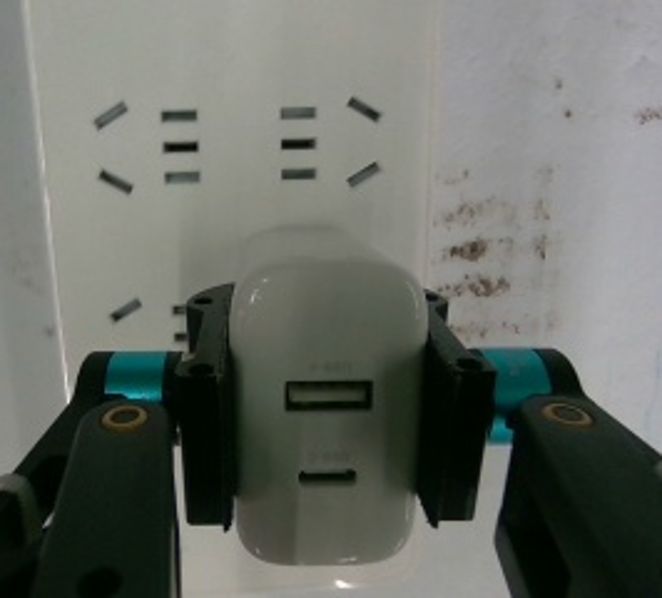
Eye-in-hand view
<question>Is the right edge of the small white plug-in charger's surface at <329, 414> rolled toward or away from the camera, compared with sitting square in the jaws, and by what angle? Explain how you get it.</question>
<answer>Normal (right, down, forward): x=0.15, y=0.21, z=-0.97
Line between the fingertips: x=0.99, y=0.01, z=0.14
Result: 0 degrees</answer>
